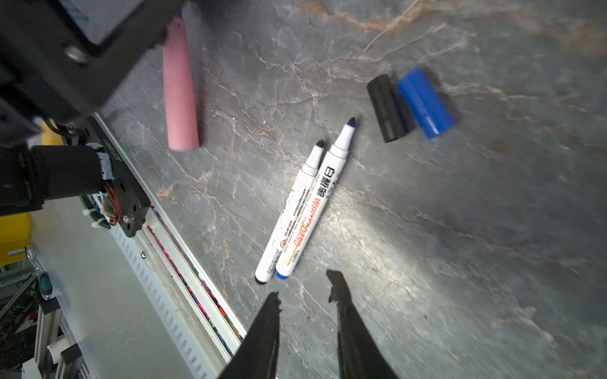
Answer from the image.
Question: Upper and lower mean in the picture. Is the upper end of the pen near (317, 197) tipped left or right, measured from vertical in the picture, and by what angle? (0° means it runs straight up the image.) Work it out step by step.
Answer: Ends: upper (354, 118); lower (281, 278)
Result: 24° right.

